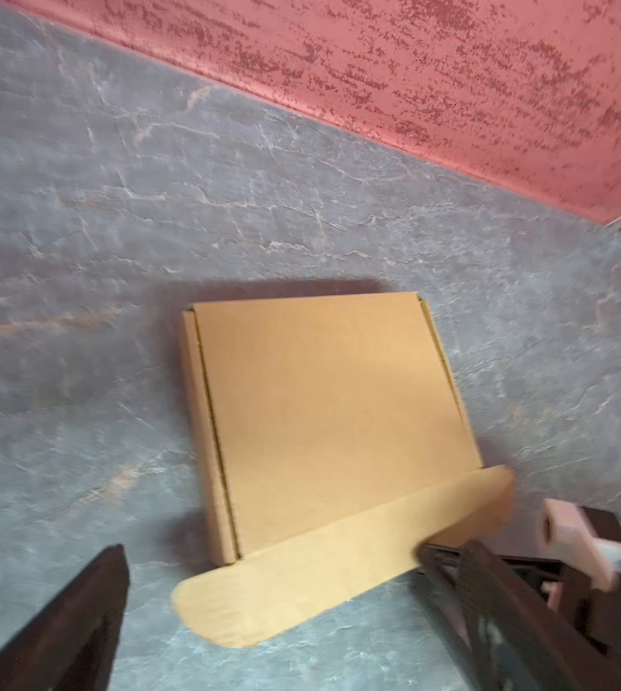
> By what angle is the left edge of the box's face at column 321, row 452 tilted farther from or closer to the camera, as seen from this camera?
Closer to the camera by 27 deg.
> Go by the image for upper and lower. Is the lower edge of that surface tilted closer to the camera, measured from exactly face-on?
Yes.
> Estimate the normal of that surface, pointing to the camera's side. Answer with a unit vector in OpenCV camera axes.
(0.43, -0.37, -0.82)
